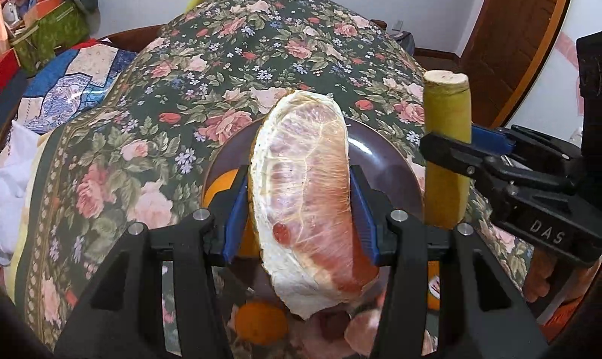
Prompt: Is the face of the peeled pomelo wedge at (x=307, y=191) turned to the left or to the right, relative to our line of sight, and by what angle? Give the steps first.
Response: Normal (right, down, forward): x=0.20, y=-0.28, z=-0.94
Result: right by 13°

